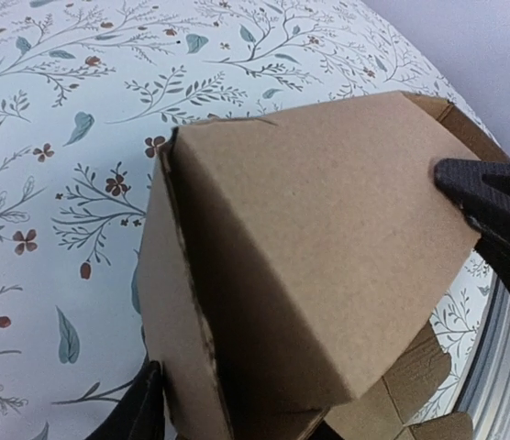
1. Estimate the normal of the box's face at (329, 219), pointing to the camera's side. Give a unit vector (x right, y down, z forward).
(0.31, -0.53, -0.79)
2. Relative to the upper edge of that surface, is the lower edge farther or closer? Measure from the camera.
Closer.
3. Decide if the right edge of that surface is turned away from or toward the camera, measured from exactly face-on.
Away.
